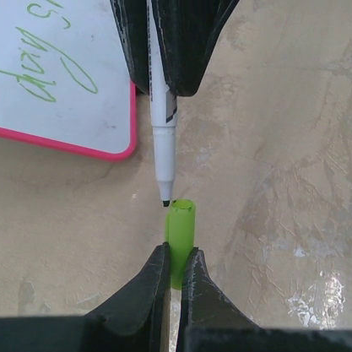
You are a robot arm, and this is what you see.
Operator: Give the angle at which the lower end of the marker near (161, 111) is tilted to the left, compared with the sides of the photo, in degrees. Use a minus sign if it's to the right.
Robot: -5
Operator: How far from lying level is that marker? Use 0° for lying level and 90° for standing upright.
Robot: 50°
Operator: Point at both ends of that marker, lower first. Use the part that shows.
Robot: (170, 206) and (151, 0)
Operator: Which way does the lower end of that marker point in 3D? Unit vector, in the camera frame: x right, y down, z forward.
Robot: [0.08, 0.96, 0.26]
